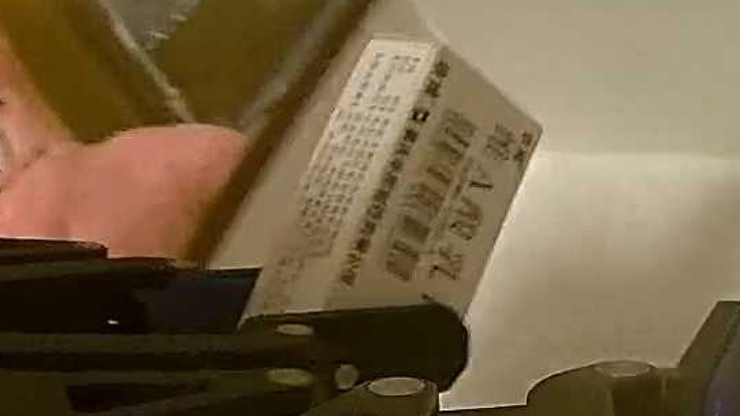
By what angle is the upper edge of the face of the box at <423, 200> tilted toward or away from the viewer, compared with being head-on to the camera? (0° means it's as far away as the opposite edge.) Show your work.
Normal (right, down, forward): (0.48, 0.11, -0.87)
Result: toward by 7 degrees

